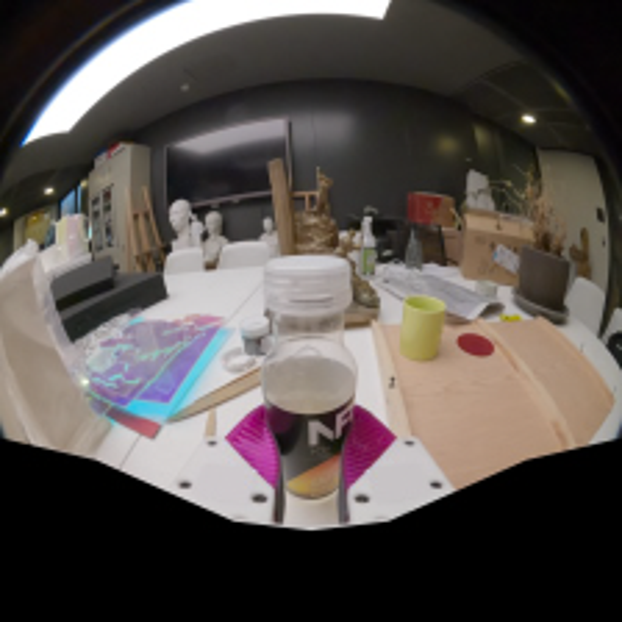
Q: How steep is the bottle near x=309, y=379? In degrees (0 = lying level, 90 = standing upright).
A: 78°.
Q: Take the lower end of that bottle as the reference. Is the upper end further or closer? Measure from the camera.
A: Closer.
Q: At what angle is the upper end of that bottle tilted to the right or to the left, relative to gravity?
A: To the right by 4°.
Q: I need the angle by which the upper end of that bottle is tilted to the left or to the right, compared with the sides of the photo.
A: 0°.
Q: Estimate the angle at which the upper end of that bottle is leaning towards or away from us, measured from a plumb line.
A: Away from us by 12°.
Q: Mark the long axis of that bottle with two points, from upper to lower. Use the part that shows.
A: x=310, y=256 and x=308, y=498
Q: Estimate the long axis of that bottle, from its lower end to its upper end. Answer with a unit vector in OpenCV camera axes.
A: [0.01, -0.98, -0.19]
